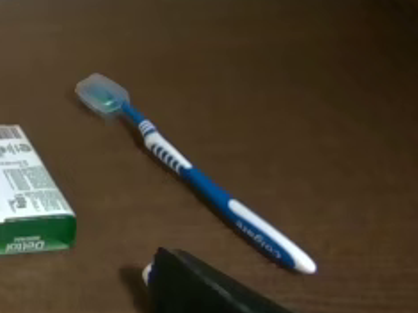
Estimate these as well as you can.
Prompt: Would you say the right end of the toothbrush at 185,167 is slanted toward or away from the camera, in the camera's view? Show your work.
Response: Ends: right 307,277; left 86,76
Axis, left to right (right, down, forward): [0.59, 0.57, -0.57]
Result: Toward

